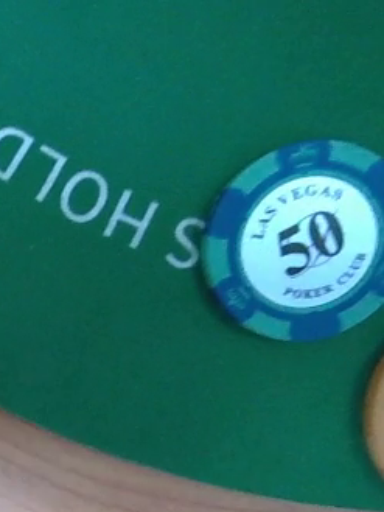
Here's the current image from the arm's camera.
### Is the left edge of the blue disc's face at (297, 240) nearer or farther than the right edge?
Nearer

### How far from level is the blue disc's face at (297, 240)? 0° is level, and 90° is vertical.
1 degree

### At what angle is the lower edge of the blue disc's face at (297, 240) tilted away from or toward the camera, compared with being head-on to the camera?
0 degrees

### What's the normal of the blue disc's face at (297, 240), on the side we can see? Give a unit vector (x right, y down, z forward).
(0.36, 0.01, -0.93)

